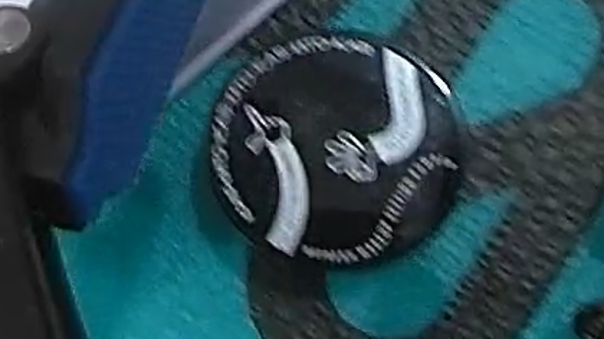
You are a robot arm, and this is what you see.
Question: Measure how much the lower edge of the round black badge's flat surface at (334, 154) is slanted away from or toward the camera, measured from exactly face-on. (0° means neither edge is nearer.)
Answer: Toward by 5°.

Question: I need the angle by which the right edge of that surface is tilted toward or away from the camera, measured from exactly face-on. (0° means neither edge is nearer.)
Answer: 0°.

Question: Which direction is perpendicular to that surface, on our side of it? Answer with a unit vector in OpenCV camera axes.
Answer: x=-0.04, y=-0.07, z=-1.00

